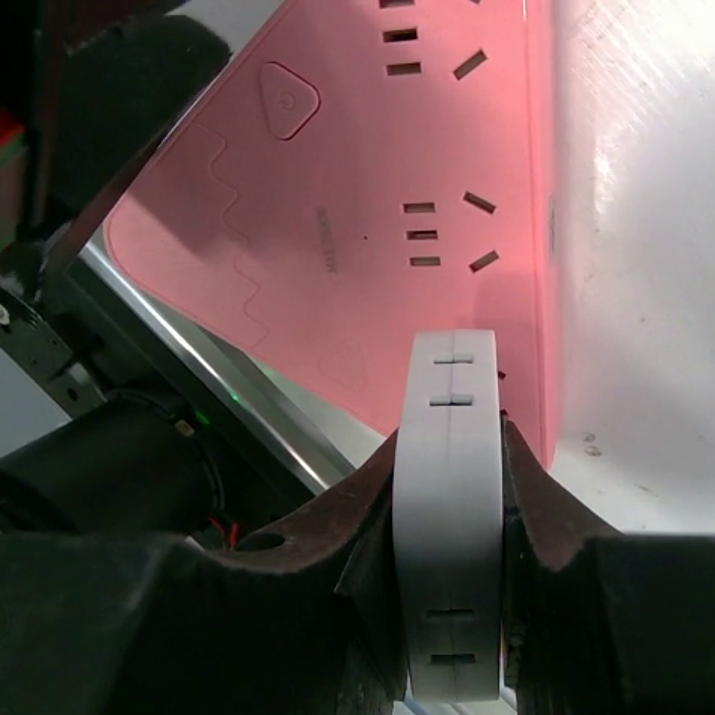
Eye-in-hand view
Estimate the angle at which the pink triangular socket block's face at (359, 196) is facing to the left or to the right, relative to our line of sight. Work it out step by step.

Normal (right, down, forward): x=-0.35, y=0.42, z=-0.84
Result: 21 deg left

